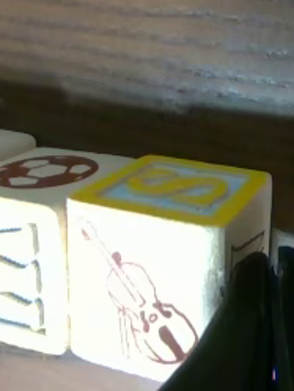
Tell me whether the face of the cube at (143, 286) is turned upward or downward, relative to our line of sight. Downward.
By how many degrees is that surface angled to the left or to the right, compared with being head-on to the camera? 31 deg to the left.
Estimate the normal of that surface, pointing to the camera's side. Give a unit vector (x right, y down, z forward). [-0.47, 0.29, -0.83]
